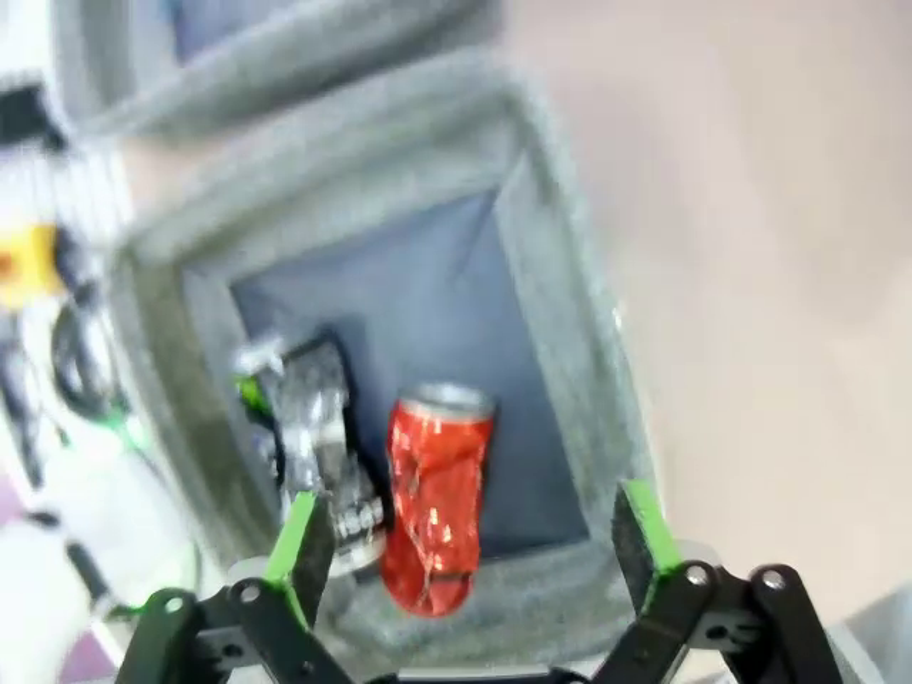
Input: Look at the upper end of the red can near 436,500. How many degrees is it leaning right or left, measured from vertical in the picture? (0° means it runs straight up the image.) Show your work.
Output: Ends: upper 445,383; lower 427,616
Result: 4 degrees right
